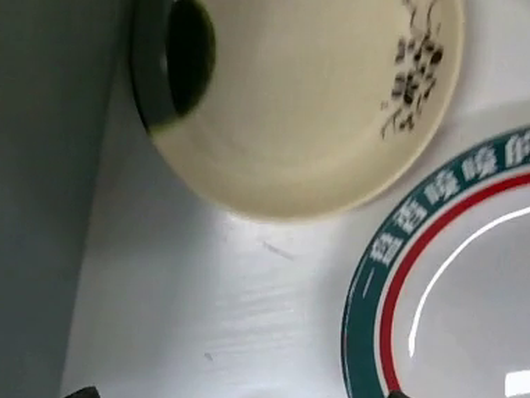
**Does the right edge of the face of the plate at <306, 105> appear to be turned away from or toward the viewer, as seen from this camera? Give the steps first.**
Normal (right, down, forward): (-0.21, 0.02, -0.98)
Result: Toward.

